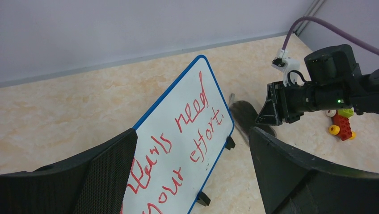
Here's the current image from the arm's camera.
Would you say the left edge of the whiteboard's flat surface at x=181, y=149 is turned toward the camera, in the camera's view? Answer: Yes
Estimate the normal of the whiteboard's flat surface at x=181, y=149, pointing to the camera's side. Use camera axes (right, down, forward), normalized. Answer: (0.75, 0.05, -0.66)
